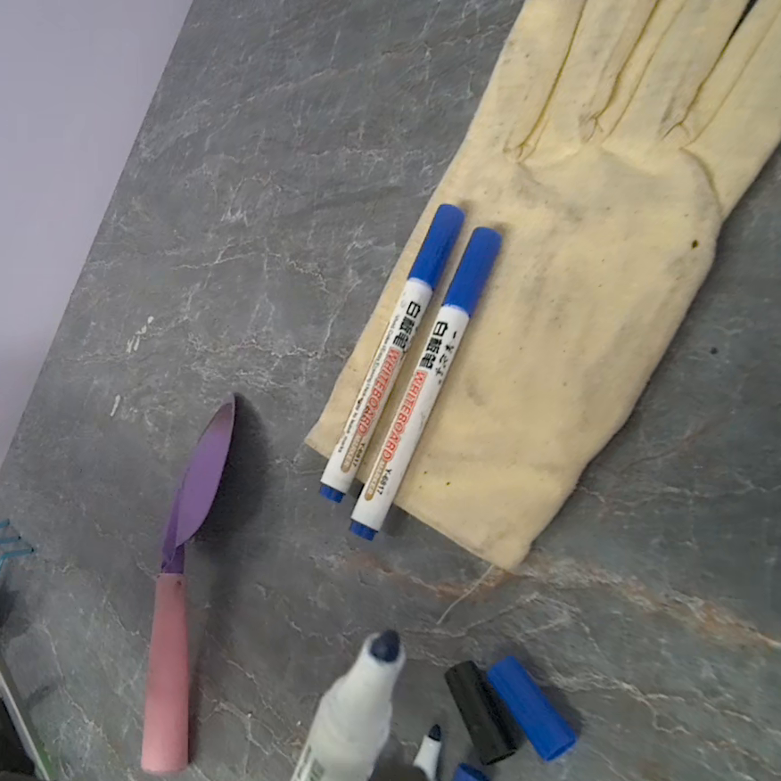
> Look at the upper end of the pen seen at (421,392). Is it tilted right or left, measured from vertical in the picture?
right
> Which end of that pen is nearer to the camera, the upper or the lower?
lower
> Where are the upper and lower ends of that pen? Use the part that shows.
(491,229) and (360,536)
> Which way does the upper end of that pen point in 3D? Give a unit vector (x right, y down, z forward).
[0.39, -0.90, 0.20]
